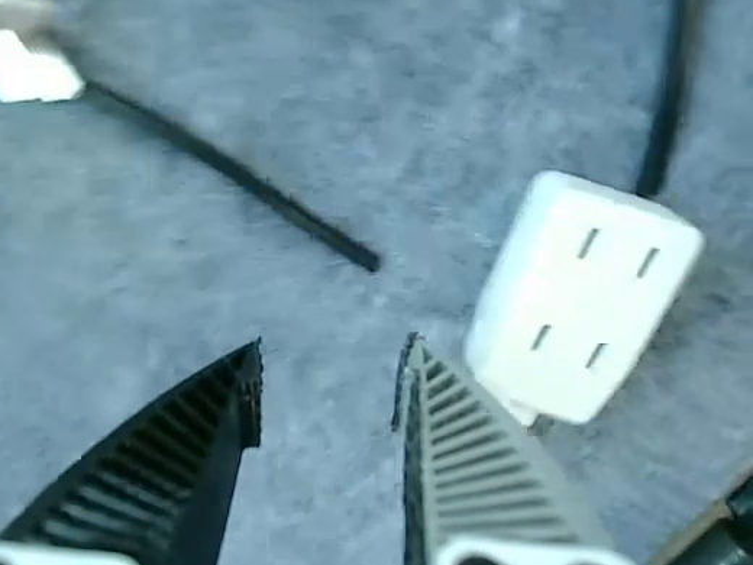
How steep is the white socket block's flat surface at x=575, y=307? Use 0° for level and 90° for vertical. 1 deg
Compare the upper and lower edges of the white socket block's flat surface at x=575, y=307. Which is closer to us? Upper
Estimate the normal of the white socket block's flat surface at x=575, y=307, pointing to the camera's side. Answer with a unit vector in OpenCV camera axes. x=-0.05, y=0.37, z=-0.93
